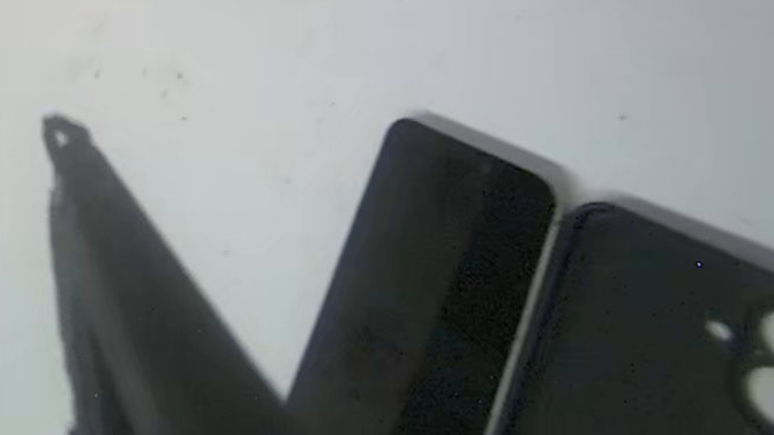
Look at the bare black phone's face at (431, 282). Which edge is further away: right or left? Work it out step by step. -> Normal (right, down, forward): [-0.43, -0.26, -0.86]
Result: the left edge
